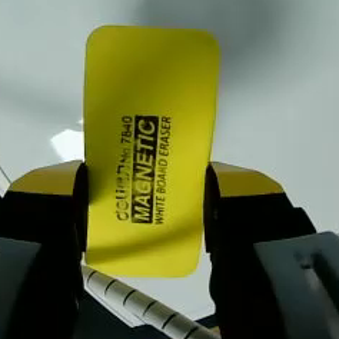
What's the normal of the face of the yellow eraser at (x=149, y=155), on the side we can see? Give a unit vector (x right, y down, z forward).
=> (0.03, 0.40, -0.92)
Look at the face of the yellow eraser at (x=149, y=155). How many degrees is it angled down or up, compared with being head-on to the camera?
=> 21 deg down
